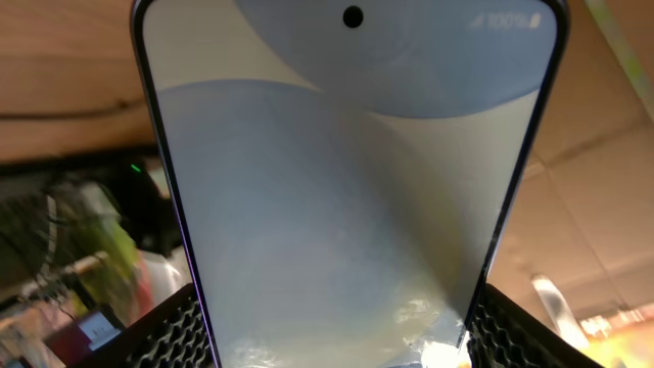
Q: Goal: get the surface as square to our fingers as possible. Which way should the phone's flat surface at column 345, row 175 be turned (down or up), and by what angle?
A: Turn it 2° up.
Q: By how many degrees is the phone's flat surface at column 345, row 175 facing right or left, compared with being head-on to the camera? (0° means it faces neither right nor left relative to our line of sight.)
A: 3° right.
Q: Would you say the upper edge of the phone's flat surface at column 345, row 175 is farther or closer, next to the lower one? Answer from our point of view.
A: Closer.
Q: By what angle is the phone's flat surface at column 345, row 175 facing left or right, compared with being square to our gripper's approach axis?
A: 0°.
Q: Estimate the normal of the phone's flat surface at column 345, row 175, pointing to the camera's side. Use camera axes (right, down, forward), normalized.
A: x=-0.01, y=0.48, z=-0.88
